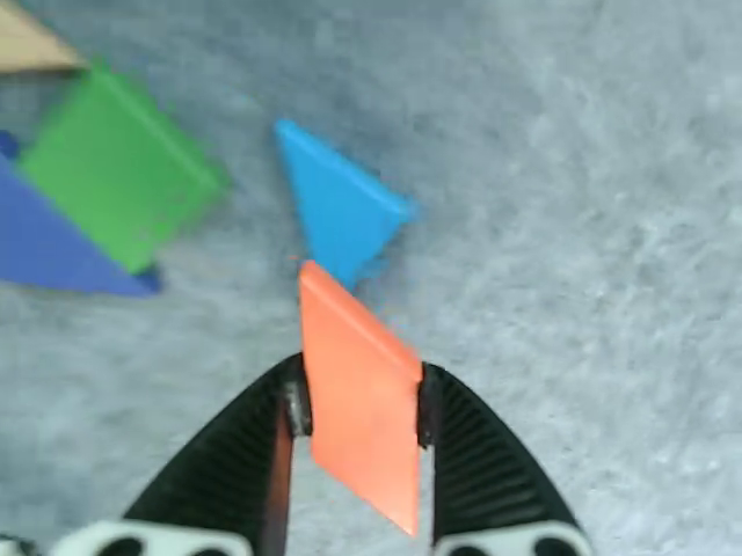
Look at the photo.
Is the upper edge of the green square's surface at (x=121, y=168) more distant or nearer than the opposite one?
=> nearer
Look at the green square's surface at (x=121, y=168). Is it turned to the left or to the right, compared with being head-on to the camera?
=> left
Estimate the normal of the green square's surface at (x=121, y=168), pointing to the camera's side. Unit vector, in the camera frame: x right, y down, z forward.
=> x=-0.10, y=0.44, z=-0.89
